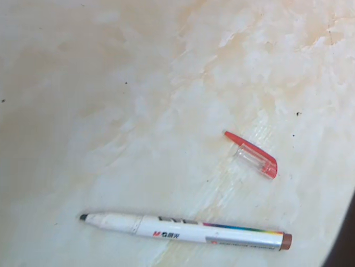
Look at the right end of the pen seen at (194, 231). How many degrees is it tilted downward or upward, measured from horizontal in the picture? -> downward by 7°
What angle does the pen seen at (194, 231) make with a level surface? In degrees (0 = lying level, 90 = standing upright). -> 2°
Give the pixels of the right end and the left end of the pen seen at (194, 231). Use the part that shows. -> (291, 242) and (79, 217)
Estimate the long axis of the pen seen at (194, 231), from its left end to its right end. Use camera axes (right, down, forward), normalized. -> [0.95, 0.31, -0.05]
